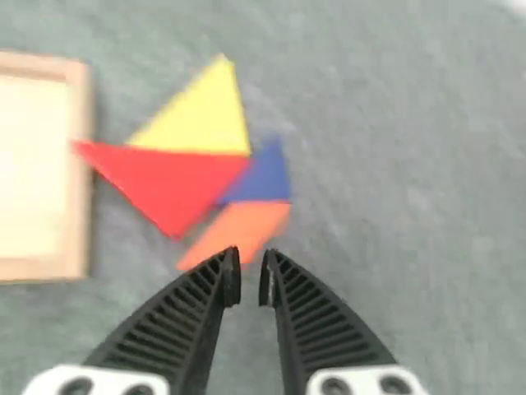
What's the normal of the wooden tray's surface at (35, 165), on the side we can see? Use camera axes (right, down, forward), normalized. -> x=0.28, y=-0.34, z=-0.90
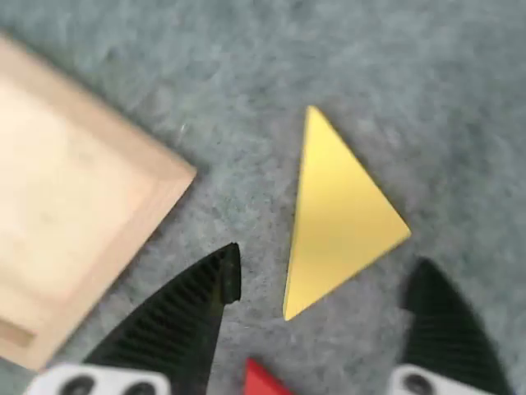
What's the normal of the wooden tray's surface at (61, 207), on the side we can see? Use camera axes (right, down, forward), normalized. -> x=0.06, y=0.35, z=-0.93
